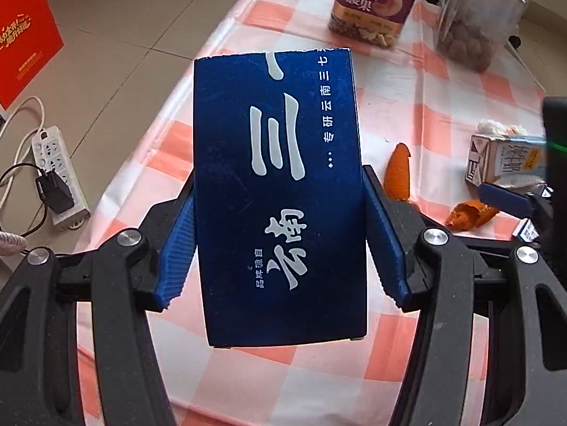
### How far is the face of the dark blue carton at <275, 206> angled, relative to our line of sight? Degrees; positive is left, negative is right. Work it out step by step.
Normal (right, down, forward): [0.02, 0.11, -0.99]
Result: 0

